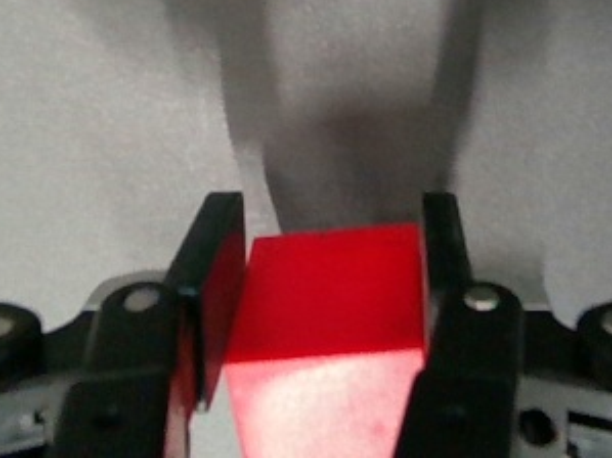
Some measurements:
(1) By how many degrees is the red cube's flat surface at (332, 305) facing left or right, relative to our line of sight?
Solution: left by 5 deg
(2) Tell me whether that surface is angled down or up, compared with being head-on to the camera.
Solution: up
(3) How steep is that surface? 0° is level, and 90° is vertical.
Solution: 85 deg
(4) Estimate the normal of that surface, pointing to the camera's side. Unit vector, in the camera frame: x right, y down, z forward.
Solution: [-0.08, -0.75, -0.66]
